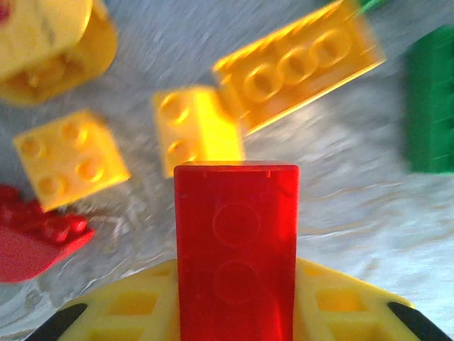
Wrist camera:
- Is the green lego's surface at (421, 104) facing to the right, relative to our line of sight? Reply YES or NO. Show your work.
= Normal (right, down, forward): [-0.99, 0.00, 0.13]
Result: NO
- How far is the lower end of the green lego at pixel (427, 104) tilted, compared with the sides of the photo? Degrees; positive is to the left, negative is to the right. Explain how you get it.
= Ends: lower (426, 172); upper (427, 30)
Result: 0
